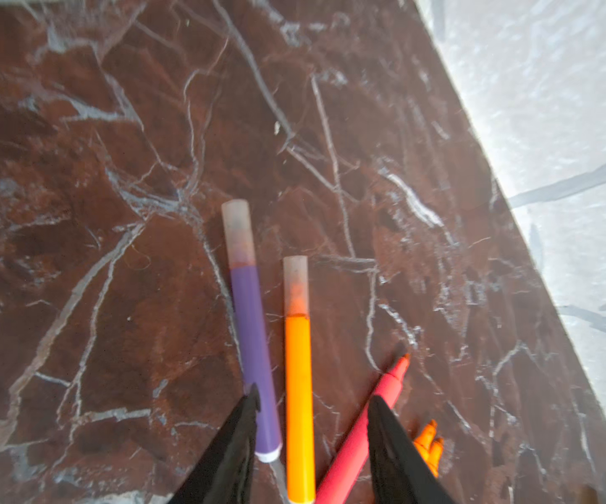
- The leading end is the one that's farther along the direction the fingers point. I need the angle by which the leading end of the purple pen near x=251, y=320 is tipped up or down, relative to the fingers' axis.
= Up by 57 degrees
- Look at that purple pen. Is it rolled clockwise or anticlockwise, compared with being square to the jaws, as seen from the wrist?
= Anticlockwise
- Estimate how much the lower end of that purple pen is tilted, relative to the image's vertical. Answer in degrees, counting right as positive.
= 9
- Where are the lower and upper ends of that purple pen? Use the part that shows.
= x=273, y=461 and x=231, y=199
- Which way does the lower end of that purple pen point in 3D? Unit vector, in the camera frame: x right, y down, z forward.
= [0.19, 0.97, -0.12]
